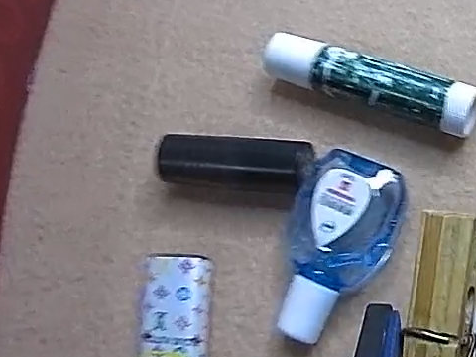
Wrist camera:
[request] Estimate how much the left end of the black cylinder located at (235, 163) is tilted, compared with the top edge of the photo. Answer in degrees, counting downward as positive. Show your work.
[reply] Ends: left (156, 157); right (314, 170)
Result: -5
